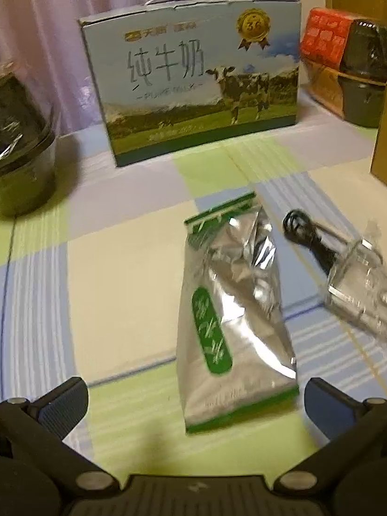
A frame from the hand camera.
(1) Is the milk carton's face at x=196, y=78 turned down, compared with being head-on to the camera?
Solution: yep
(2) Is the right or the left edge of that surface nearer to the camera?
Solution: the left edge
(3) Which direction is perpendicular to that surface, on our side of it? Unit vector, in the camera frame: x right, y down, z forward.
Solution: (0.34, 0.67, -0.66)
